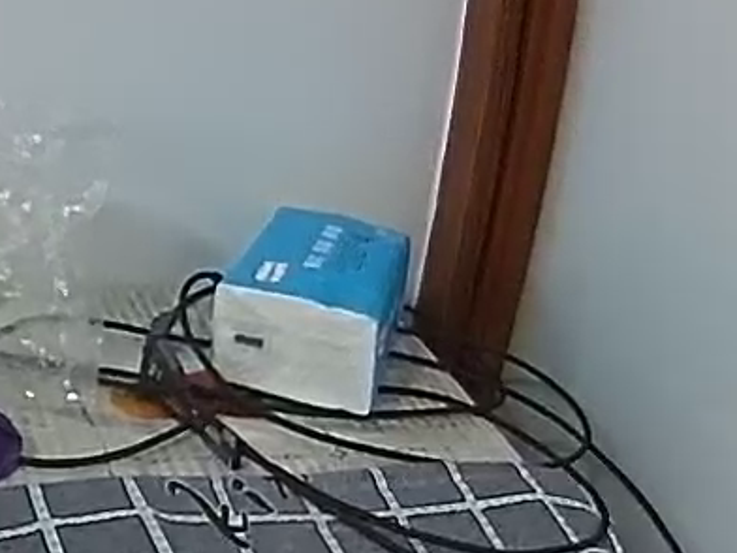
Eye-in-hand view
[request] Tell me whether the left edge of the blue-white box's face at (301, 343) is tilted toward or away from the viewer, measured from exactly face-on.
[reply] Away.
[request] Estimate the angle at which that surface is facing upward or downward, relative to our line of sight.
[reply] Down by 20 degrees.
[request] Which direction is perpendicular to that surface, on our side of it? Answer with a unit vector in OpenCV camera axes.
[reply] x=-0.13, y=0.29, z=-0.95
